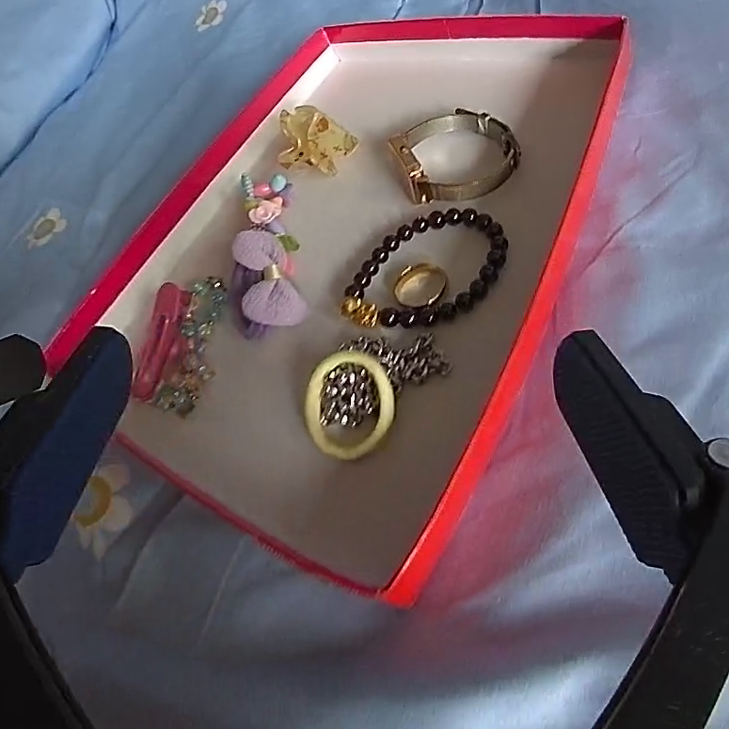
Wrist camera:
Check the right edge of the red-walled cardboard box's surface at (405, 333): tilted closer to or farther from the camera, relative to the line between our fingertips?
Closer
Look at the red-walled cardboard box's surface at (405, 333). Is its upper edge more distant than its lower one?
Yes
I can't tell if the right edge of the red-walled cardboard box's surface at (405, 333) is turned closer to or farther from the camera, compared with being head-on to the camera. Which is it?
Closer
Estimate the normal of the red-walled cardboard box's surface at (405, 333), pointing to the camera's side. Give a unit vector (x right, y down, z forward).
x=-0.37, y=-0.49, z=-0.79
